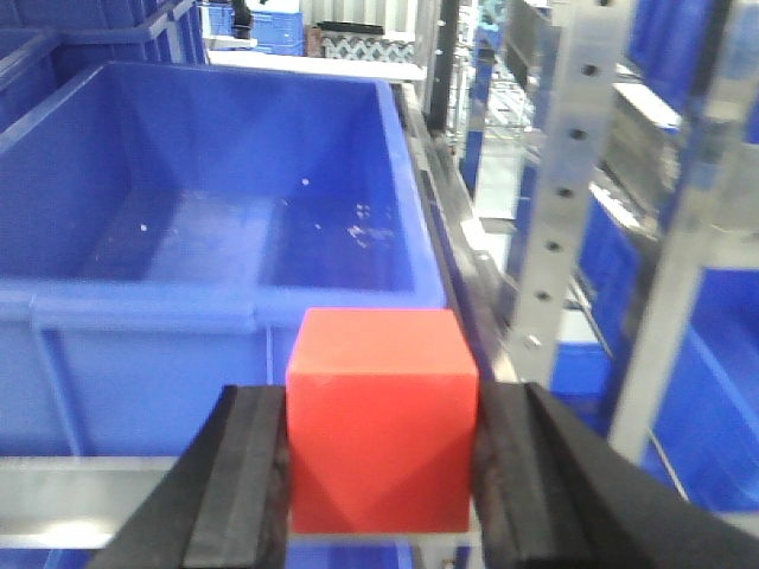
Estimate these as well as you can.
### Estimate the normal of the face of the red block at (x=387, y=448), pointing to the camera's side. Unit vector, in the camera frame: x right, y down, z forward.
x=0.08, y=0.35, z=-0.93

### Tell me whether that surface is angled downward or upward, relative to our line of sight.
Downward.

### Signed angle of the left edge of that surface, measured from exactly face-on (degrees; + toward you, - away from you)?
7

